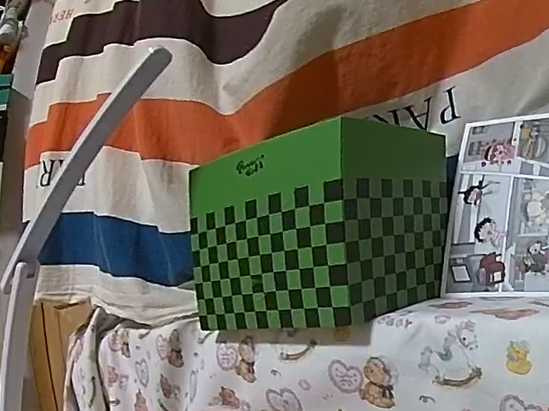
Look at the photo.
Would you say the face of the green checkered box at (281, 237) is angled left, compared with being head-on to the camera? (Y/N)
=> Y
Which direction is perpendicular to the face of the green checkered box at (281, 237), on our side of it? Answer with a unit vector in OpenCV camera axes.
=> x=-0.73, y=0.03, z=-0.68
